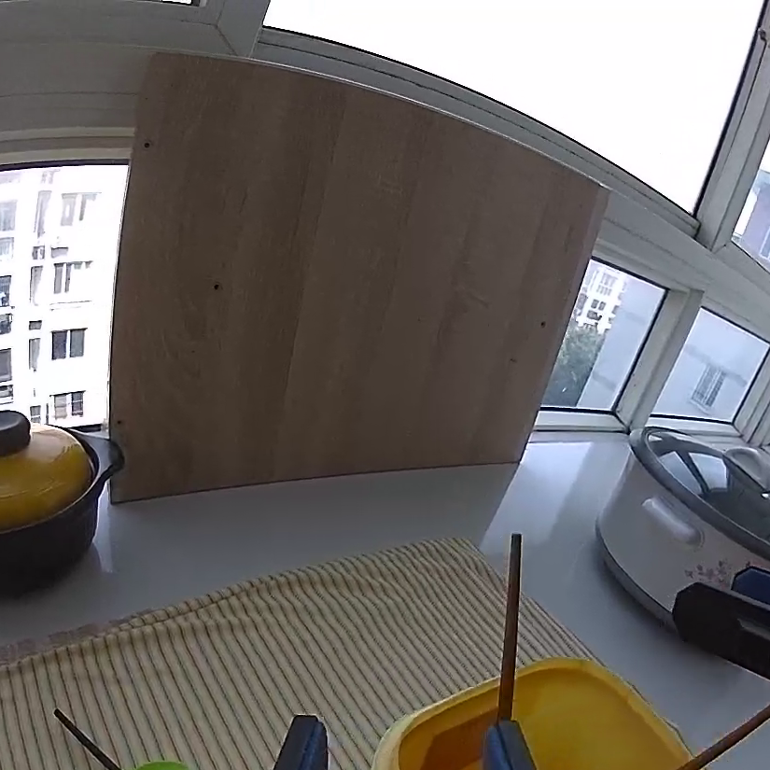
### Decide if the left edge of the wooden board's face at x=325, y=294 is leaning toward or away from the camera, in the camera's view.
toward

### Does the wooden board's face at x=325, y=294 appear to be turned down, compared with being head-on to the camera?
yes

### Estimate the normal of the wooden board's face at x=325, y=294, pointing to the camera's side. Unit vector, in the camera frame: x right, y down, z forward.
x=0.53, y=0.35, z=-0.77

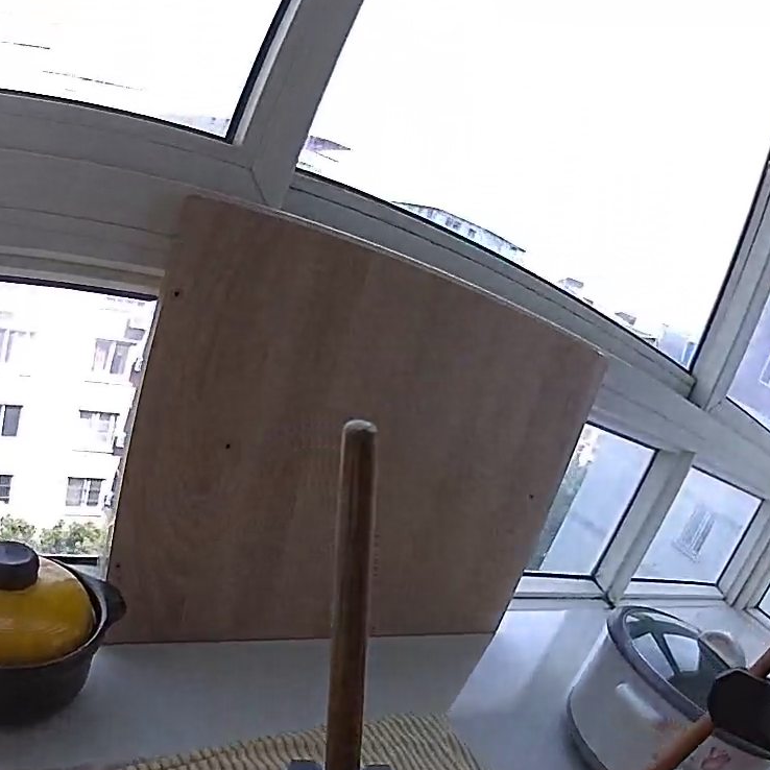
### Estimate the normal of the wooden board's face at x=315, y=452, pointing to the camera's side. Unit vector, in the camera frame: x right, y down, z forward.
x=0.54, y=0.25, z=-0.80

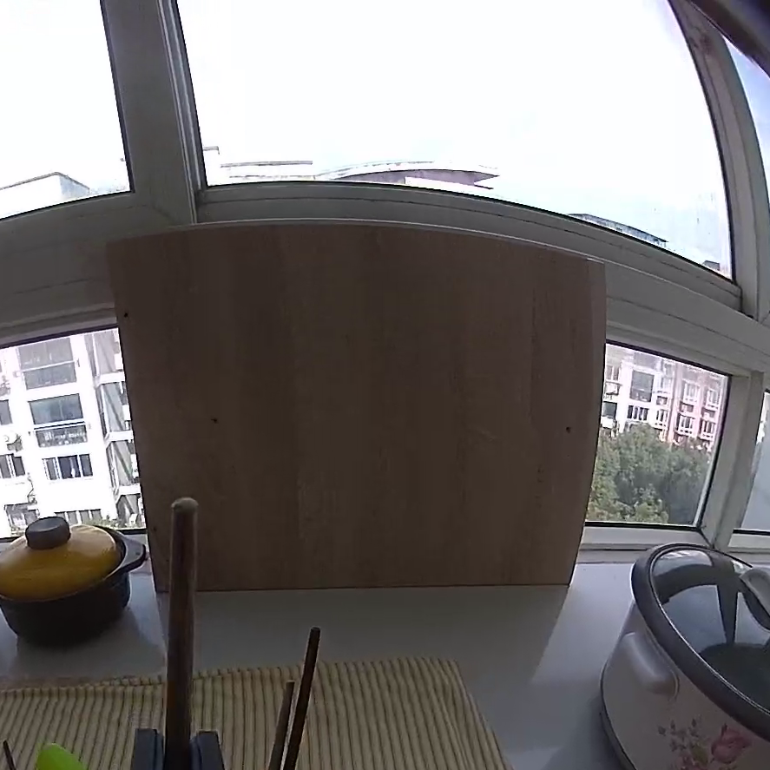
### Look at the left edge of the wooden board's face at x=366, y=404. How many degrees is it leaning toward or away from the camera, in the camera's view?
toward by 12 deg

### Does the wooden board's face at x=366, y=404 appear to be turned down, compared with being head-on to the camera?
yes

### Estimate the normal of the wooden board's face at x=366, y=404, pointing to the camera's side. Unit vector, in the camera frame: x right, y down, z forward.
x=0.24, y=0.15, z=-0.96

